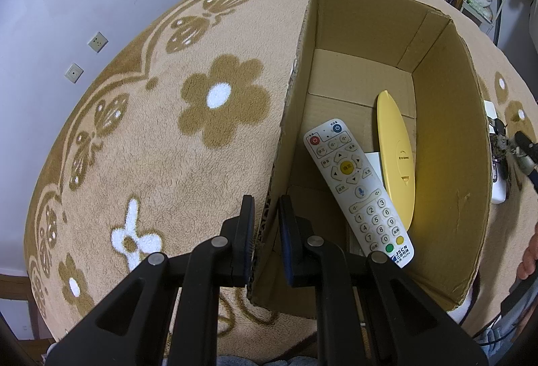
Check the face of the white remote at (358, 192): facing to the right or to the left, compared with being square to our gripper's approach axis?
to the left
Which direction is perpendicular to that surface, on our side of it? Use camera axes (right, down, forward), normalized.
x=-0.08, y=-0.21, z=-0.97
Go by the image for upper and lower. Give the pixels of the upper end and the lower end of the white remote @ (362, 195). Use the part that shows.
(316, 125) and (401, 267)
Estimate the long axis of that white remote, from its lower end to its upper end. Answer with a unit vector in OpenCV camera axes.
x=-0.47, y=-0.86, z=0.22
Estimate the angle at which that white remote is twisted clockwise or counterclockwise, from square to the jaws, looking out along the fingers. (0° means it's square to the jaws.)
34° counterclockwise
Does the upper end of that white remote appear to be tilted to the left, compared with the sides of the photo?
yes
